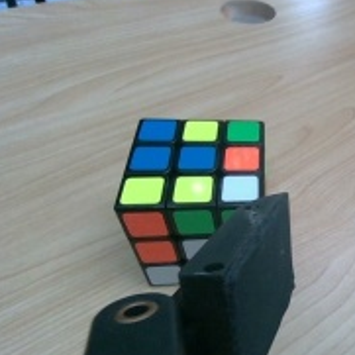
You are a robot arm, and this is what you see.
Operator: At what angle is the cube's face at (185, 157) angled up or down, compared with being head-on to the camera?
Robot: 48 degrees up
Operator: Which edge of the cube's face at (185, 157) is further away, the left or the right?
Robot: The left edge
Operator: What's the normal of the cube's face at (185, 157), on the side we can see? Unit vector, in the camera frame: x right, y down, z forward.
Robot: [-0.17, -0.70, -0.69]
